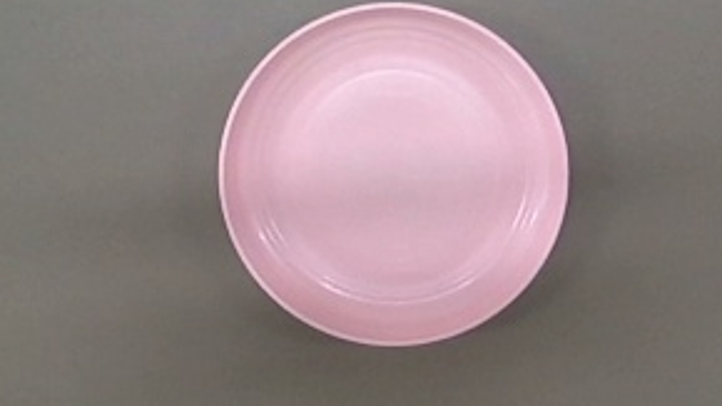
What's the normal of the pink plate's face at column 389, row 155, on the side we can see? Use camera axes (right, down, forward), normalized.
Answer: x=-0.04, y=0.23, z=-0.97
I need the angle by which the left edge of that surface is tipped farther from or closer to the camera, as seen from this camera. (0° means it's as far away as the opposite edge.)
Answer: 1 degree farther.
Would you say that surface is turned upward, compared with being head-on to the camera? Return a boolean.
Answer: False
